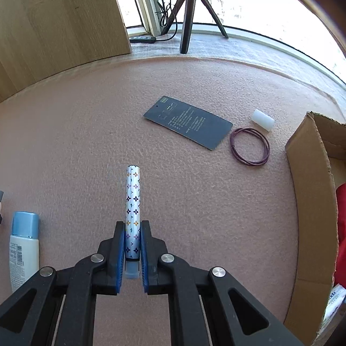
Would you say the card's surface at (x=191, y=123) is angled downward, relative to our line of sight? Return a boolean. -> False
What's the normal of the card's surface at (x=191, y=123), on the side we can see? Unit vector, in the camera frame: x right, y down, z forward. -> [-0.02, -0.41, -0.91]
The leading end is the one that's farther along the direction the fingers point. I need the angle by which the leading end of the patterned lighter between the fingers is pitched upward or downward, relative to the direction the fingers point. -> Up by 45°.
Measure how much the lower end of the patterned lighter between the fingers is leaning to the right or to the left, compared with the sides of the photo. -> Left by 1°.
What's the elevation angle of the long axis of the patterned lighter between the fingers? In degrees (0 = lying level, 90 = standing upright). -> 9°.
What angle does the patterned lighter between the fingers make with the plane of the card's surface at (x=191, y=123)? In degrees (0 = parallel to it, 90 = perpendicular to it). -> 9°.
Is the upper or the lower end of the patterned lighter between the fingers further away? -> Upper.
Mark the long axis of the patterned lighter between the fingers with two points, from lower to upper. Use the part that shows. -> (x=131, y=278) and (x=134, y=165)
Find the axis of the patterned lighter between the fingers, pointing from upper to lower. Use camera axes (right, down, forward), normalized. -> [0.11, 0.83, -0.55]
